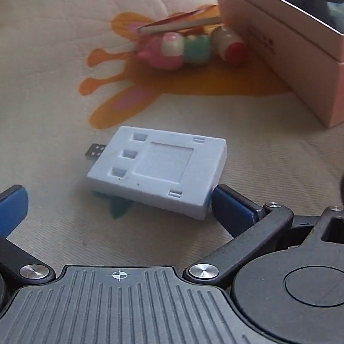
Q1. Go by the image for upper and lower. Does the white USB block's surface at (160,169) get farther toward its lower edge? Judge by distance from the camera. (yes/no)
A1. No.

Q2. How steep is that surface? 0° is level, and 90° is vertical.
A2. 0°.

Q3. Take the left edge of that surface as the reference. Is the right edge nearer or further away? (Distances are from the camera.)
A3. Nearer.

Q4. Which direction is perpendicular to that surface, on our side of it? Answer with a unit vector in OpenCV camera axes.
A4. (-0.18, -0.59, -0.79)

